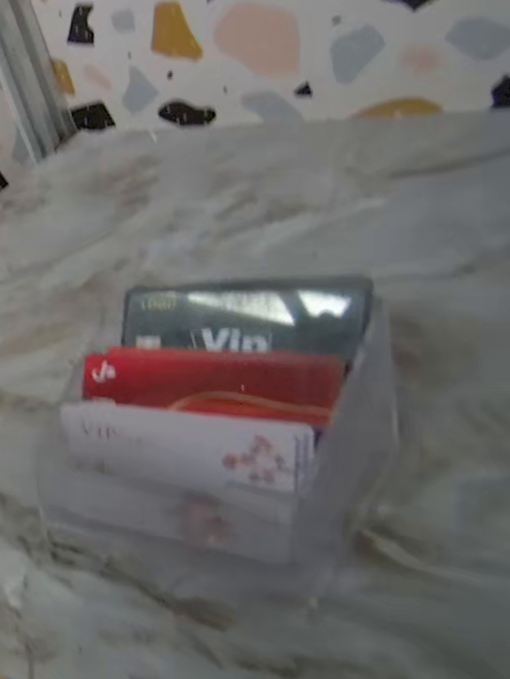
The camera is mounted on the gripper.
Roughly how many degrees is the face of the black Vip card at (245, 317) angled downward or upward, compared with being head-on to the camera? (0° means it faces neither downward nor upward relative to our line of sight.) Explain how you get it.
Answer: Normal (right, down, forward): (-0.31, -0.19, -0.93)
Result: 12 degrees up
